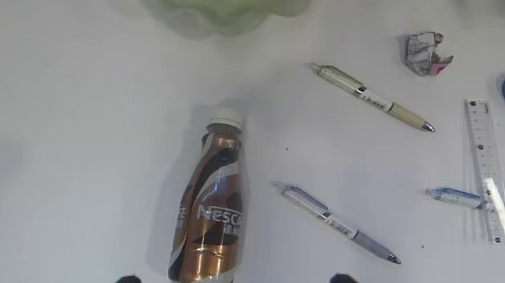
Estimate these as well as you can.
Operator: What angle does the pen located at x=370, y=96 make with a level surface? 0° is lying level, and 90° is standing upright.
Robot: 2°
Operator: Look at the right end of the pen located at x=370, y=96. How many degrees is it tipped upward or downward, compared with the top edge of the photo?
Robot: downward by 29°
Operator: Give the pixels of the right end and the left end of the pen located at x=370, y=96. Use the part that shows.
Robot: x=434, y=131 and x=309, y=61
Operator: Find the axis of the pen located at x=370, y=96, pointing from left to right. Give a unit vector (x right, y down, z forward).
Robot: [0.87, 0.49, 0.03]
